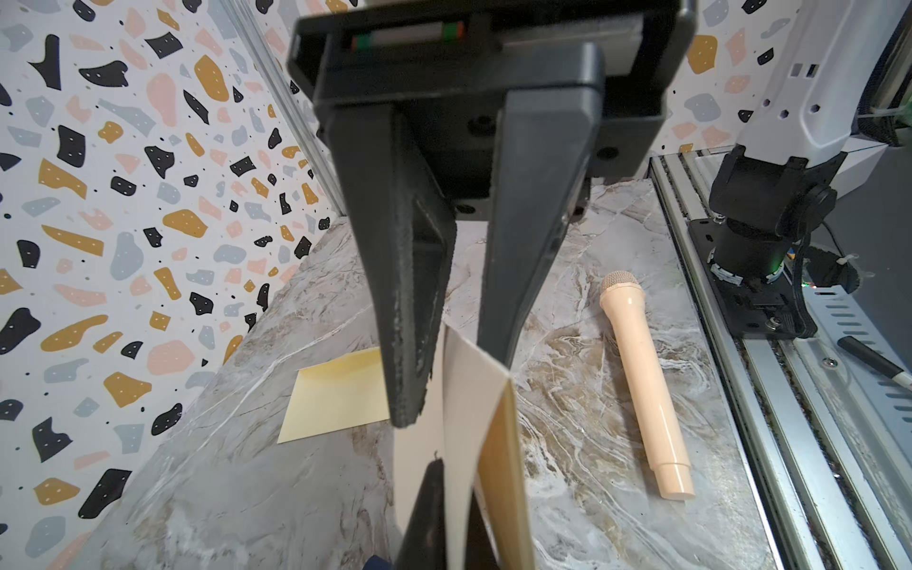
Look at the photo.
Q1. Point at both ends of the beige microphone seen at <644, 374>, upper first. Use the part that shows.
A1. <614, 271> and <680, 499>

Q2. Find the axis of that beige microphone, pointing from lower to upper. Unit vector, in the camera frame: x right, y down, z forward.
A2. (0.12, -0.71, 0.69)

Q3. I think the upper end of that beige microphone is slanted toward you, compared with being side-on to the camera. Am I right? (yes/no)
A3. No.

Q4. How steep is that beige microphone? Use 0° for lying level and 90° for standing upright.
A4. 2°.

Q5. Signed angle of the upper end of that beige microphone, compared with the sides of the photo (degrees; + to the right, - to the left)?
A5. -16

